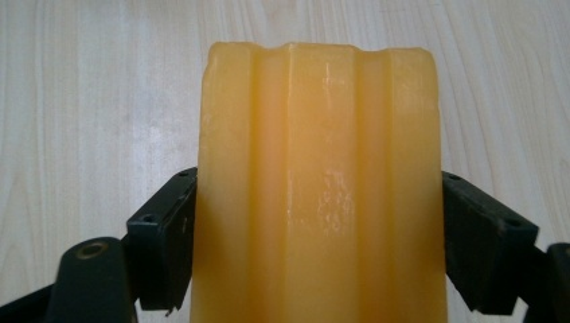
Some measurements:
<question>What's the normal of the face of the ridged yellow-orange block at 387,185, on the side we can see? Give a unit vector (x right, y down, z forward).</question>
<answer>x=0.00, y=-0.13, z=-0.99</answer>
